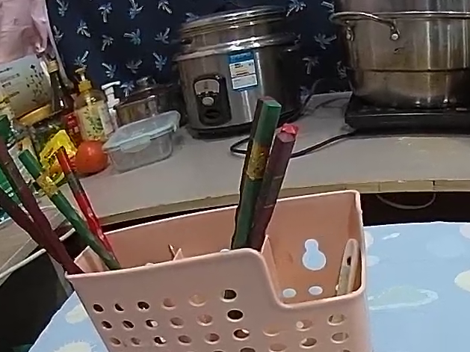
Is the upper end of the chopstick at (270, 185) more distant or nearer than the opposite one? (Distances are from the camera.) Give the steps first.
Ends: upper (290, 123); lower (252, 248)
Axis, lower to upper (right, down, forward): x=0.16, y=-0.77, z=-0.61
Result: Nearer.

